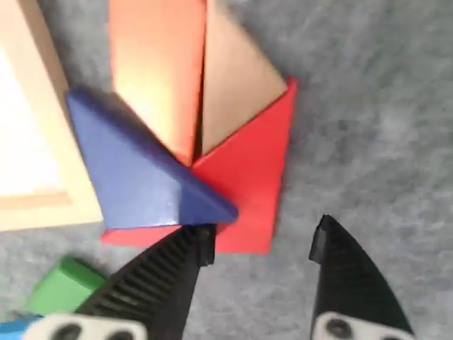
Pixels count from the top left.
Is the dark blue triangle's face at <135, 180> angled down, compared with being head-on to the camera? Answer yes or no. Yes.
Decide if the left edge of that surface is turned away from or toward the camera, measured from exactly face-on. Away from the camera.
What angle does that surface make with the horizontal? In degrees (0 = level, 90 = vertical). 5 degrees.
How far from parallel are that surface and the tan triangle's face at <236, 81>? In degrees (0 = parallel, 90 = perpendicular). 7 degrees.
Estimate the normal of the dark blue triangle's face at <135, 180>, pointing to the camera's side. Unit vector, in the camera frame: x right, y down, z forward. (-0.12, 0.51, -0.85)
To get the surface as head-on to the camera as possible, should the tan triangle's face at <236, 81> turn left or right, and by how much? Turn it left by 1 degree.
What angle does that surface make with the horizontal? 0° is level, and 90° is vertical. 2 degrees.
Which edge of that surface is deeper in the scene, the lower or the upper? The lower edge.
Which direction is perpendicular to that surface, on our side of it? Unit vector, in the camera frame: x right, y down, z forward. (-0.01, 0.53, -0.85)
